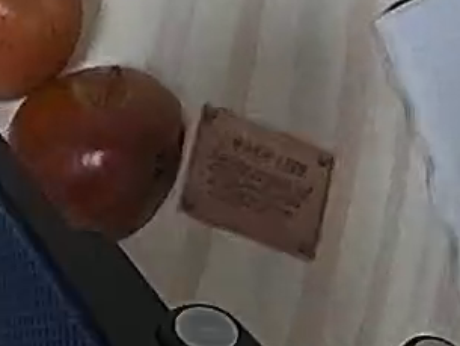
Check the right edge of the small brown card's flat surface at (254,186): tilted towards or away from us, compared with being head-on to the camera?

away

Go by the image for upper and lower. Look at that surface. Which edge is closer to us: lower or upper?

lower

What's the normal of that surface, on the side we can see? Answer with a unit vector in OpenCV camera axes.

(0.47, -0.23, -0.85)

